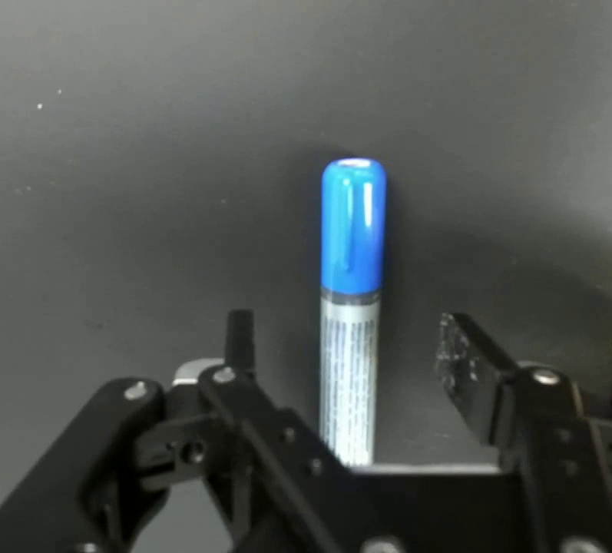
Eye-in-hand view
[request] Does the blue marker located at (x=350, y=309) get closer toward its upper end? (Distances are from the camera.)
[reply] yep
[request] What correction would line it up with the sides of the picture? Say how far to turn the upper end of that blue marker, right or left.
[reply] turn it left by 1 deg
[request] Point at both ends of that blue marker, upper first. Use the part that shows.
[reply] (x=354, y=158) and (x=347, y=465)
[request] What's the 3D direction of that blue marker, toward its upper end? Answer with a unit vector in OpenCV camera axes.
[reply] x=-0.01, y=-0.91, z=-0.41
